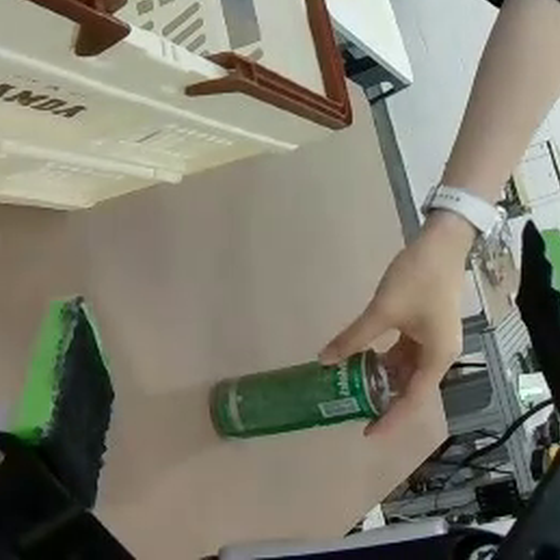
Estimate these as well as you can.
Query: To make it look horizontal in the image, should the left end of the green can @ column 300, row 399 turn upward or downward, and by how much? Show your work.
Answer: Ends: left column 212, row 414; right column 389, row 381
Result: Turn it upward by 11 degrees
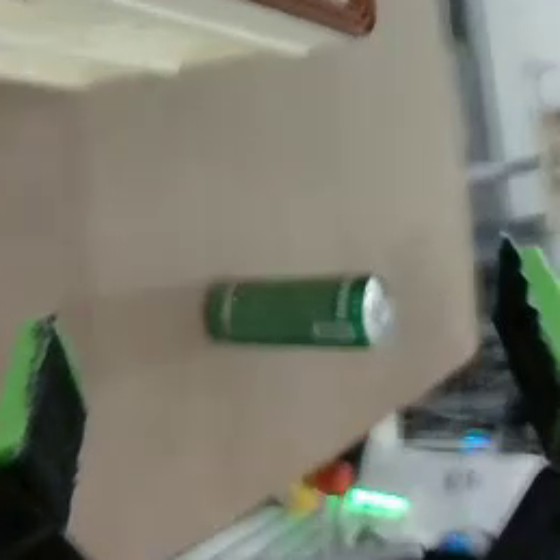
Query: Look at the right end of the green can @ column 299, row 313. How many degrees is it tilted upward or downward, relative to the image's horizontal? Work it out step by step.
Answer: Ends: right column 392, row 312; left column 206, row 312
Result: 0 degrees
